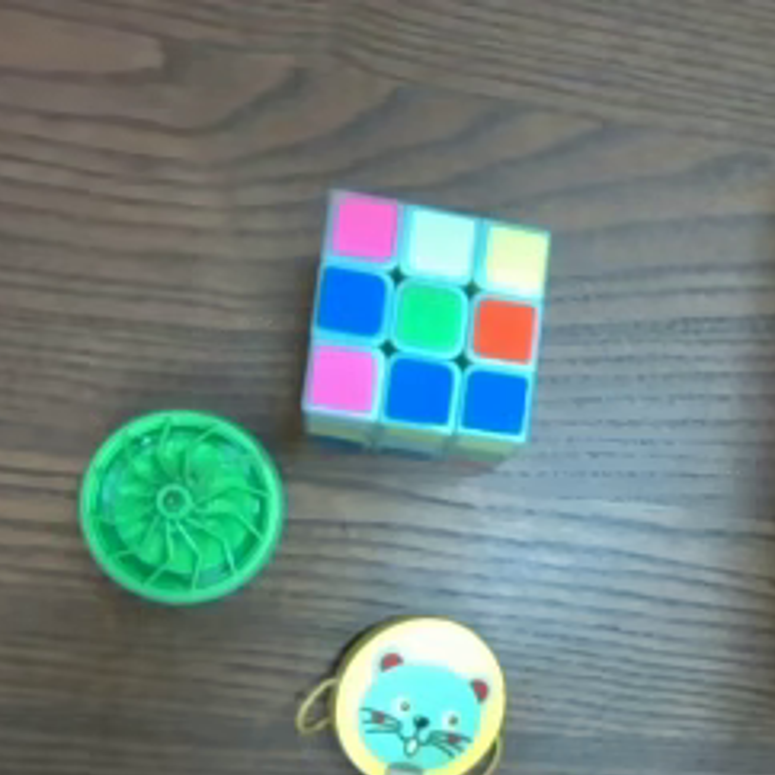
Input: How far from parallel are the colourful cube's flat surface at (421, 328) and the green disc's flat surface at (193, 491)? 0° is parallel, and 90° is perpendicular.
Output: 1°
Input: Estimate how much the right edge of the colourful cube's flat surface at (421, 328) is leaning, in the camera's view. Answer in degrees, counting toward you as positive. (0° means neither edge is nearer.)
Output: -3
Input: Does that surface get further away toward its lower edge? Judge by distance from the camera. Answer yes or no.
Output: no
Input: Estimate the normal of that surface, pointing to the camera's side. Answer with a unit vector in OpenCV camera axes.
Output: [0.02, -0.18, -0.98]
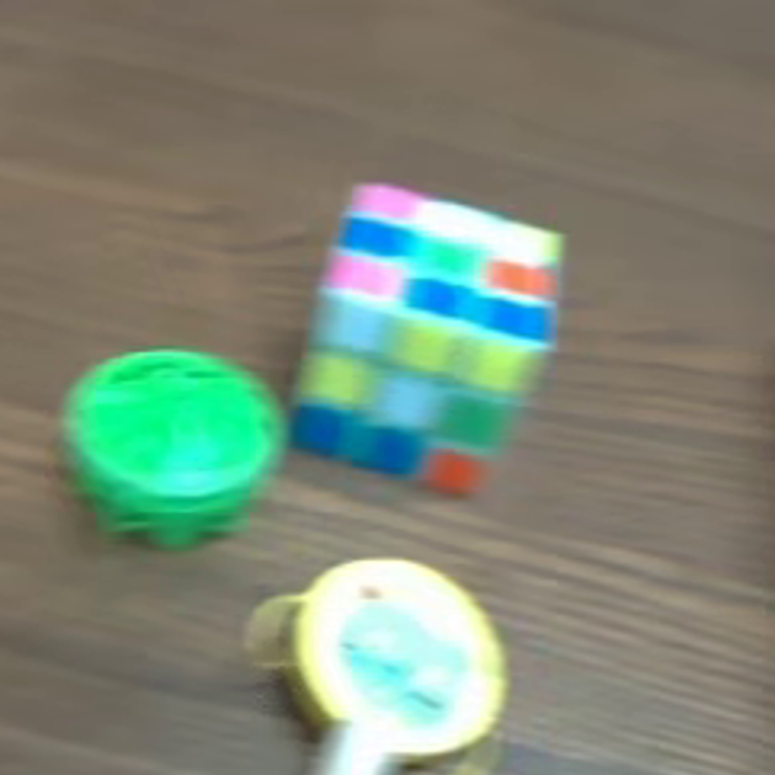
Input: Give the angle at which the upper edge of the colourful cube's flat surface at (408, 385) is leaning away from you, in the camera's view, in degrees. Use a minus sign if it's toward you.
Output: -39
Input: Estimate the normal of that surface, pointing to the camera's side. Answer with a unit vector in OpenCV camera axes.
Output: [-0.16, 0.63, -0.76]
